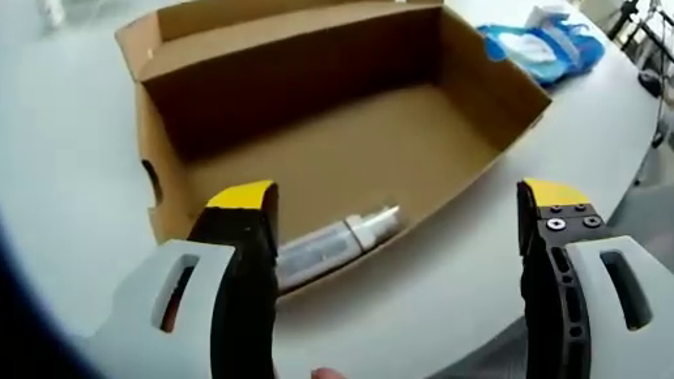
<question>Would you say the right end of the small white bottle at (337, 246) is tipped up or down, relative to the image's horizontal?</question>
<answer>Up.</answer>
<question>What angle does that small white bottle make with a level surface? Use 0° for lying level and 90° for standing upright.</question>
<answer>2°.</answer>
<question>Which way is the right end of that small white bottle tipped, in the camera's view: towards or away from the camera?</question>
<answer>Away from the camera.</answer>
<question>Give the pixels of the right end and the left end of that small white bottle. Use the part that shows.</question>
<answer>(402, 212) and (270, 273)</answer>
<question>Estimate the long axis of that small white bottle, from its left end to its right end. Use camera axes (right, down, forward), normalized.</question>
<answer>(0.88, -0.39, 0.26)</answer>
